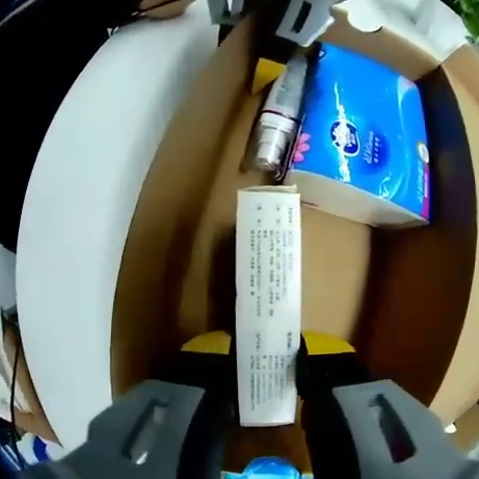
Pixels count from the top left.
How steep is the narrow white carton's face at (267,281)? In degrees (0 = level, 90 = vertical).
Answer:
2°
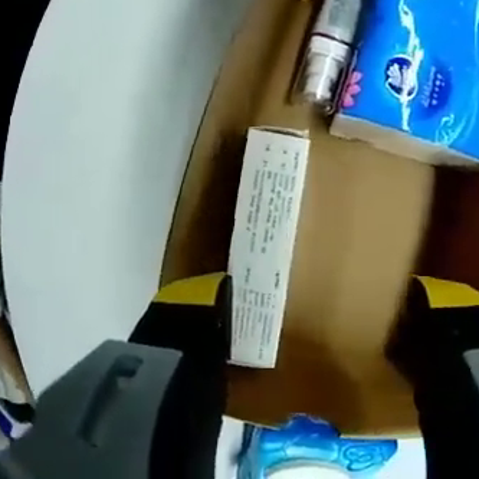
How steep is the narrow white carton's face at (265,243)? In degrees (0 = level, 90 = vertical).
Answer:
3°
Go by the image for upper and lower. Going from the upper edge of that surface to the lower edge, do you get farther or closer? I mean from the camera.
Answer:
farther
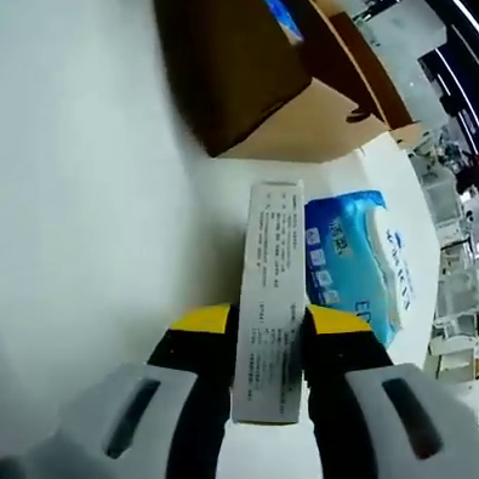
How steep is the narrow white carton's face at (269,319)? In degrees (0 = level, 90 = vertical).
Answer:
39°
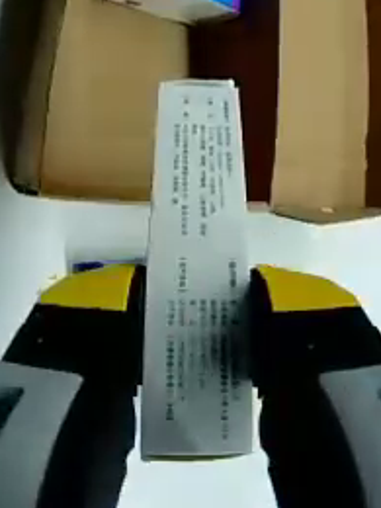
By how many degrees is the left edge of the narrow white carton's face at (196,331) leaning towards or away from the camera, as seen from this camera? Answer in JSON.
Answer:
{"direction": "towards", "degrees": 5}
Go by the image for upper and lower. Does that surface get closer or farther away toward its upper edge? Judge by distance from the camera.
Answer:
farther away
